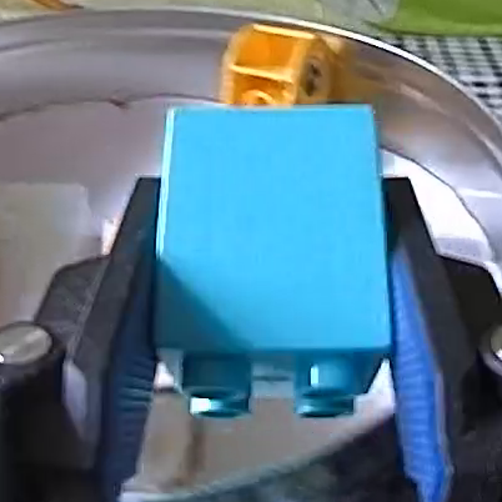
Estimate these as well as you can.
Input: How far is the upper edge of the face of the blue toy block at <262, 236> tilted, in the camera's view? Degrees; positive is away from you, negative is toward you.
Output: 21
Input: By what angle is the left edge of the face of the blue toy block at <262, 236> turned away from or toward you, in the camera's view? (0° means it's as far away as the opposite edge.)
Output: 1° toward me
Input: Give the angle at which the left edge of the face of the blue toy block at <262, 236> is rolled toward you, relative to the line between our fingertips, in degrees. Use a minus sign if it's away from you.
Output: 1
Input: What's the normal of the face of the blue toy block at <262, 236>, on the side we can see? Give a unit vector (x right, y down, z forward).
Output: [0.01, -0.34, -0.94]
